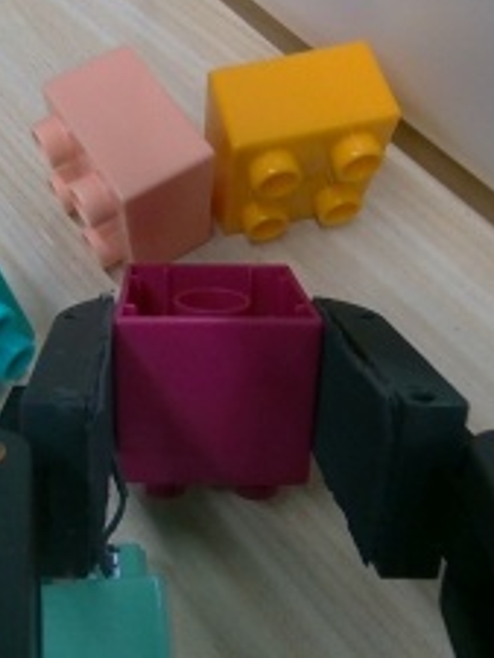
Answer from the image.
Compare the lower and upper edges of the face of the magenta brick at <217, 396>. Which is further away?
lower
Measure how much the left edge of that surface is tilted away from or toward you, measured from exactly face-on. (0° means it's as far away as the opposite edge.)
toward by 5 degrees
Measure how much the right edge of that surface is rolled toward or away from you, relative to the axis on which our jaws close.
0 degrees
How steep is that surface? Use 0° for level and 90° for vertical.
35 degrees
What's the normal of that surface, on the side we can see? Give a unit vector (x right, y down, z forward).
[0.13, 0.24, -0.96]
